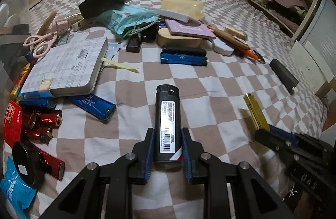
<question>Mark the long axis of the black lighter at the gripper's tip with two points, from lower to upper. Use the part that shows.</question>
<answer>167,163 and 167,84</answer>
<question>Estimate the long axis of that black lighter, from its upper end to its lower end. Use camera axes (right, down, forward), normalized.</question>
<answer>(0.00, 0.90, -0.44)</answer>
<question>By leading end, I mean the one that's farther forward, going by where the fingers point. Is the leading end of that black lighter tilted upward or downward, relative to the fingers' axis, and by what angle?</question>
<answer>44 degrees upward</answer>
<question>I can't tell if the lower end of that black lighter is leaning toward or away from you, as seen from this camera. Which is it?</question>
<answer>Toward me</answer>
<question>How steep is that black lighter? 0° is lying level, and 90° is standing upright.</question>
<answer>4 degrees</answer>
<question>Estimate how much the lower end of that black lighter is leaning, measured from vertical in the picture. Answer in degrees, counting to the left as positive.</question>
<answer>0</answer>
